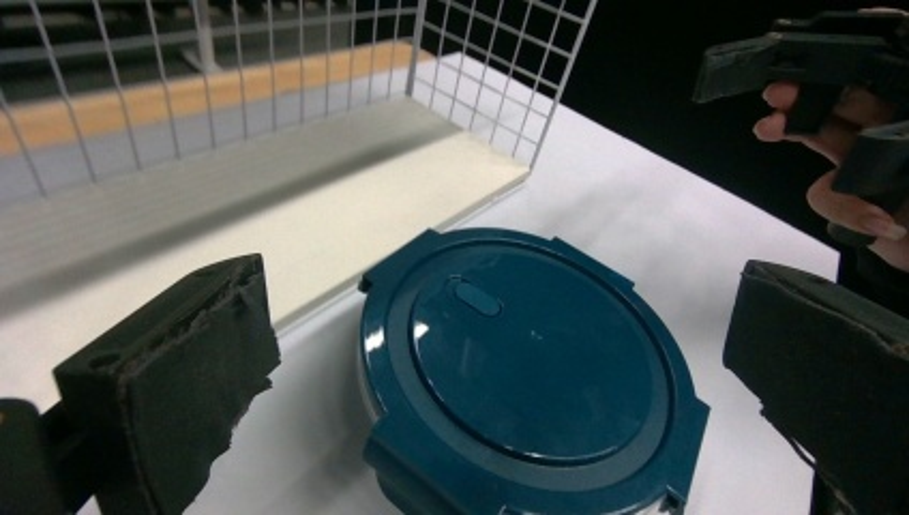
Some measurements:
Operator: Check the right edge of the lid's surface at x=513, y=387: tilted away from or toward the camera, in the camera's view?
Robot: away
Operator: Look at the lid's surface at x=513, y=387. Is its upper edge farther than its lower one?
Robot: yep
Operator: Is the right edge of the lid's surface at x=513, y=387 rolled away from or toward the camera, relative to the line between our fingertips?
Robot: away
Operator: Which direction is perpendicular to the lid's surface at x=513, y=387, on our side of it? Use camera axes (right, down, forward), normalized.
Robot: x=0.23, y=-0.71, z=-0.66
